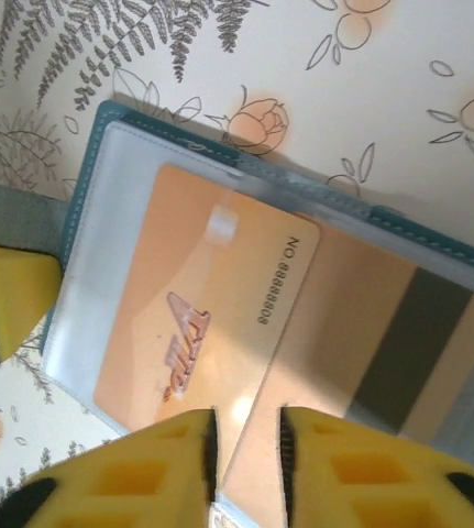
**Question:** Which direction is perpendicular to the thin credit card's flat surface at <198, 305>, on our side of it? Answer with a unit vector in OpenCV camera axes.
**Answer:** [-0.45, 0.04, -0.89]

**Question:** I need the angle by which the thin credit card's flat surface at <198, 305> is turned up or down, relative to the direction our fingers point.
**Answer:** up by 23 degrees

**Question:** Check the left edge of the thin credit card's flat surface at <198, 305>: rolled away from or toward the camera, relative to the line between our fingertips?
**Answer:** away from the camera

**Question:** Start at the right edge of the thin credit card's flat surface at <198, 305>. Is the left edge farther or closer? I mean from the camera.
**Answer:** farther

